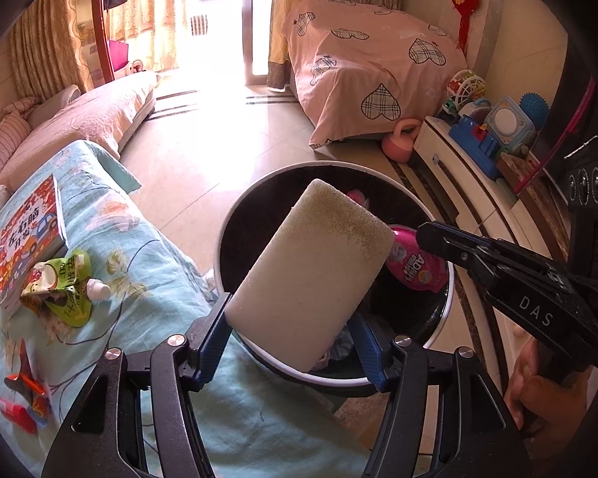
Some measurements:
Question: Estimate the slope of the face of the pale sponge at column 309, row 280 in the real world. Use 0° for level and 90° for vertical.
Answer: 28 degrees

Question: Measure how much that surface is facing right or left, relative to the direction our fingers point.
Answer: 4 degrees left

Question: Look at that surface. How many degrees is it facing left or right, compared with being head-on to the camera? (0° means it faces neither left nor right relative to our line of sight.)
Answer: 2 degrees right

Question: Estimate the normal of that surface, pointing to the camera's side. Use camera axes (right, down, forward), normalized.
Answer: (-0.01, -0.11, -0.99)

